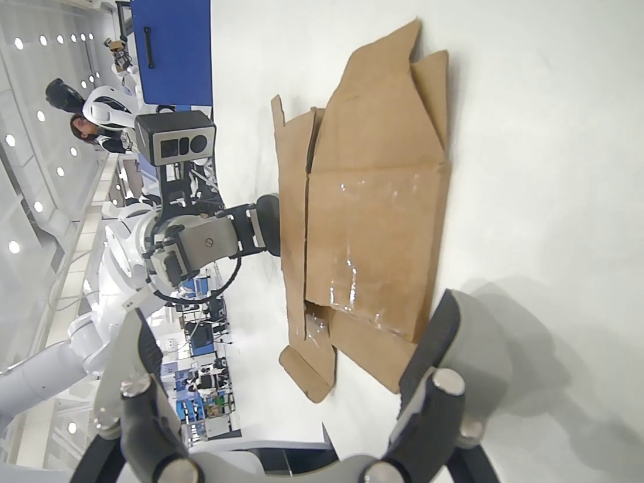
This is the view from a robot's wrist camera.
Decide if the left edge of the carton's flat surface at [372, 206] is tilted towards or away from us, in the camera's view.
away from us
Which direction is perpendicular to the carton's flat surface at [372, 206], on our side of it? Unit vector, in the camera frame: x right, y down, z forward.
[-0.82, 0.07, -0.57]
